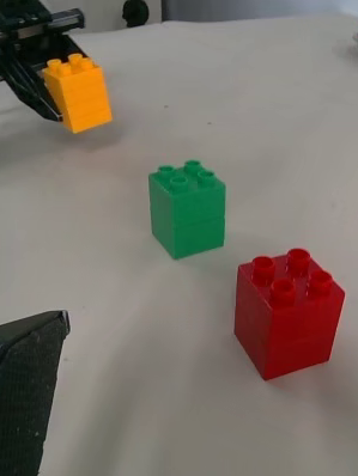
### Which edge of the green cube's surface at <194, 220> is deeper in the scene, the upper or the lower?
lower

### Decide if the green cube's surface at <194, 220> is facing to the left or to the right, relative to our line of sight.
right

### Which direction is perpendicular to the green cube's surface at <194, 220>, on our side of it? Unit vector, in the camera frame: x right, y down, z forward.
(0.44, 0.45, -0.77)

